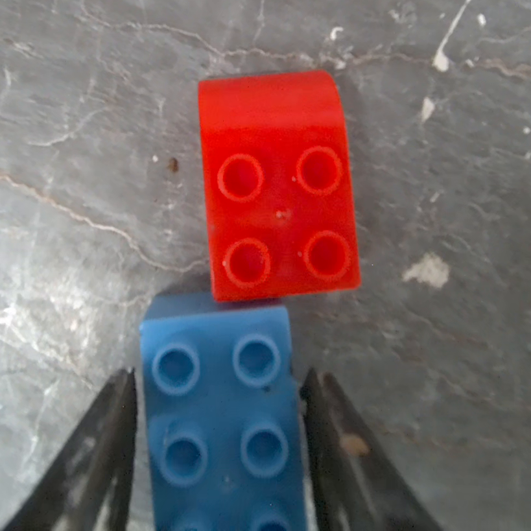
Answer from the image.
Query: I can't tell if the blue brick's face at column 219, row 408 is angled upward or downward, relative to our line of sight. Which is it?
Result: Down
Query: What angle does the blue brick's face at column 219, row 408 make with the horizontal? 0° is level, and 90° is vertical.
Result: 6 deg
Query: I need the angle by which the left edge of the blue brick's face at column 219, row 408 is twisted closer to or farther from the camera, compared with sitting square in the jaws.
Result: Closer by 2 deg
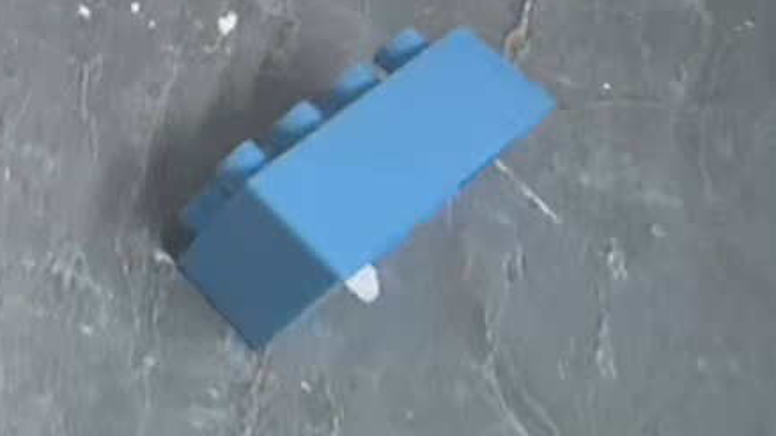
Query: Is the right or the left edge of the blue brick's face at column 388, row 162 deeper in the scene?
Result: Right
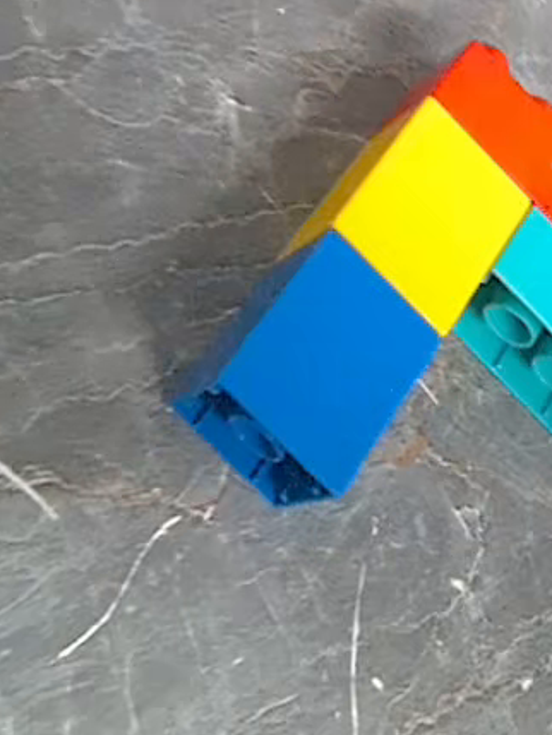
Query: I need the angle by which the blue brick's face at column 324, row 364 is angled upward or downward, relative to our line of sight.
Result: Up by 11 deg
